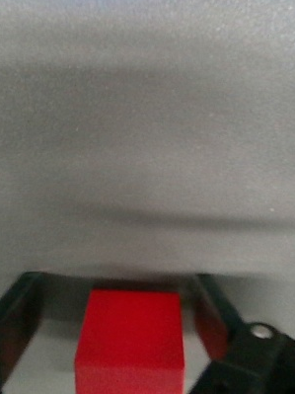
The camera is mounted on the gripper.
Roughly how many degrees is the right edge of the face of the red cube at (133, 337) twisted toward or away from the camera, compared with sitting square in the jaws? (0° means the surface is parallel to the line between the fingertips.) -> away by 2°
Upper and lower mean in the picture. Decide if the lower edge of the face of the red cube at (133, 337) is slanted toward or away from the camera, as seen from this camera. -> toward
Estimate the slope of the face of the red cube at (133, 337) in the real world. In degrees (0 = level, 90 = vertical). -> 88°
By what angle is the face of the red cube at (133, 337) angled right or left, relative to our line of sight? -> right by 2°
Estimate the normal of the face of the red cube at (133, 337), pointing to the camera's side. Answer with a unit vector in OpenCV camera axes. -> (0.03, -0.90, -0.43)
